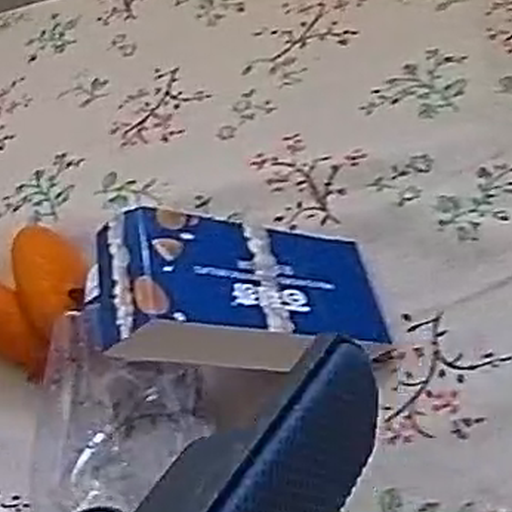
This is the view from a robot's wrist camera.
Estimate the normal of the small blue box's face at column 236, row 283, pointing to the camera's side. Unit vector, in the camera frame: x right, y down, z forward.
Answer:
x=0.28, y=-0.72, z=-0.64
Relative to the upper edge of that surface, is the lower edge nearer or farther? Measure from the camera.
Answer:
Nearer
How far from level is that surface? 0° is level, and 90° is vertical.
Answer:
37 degrees
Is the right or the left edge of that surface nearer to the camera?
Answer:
Left
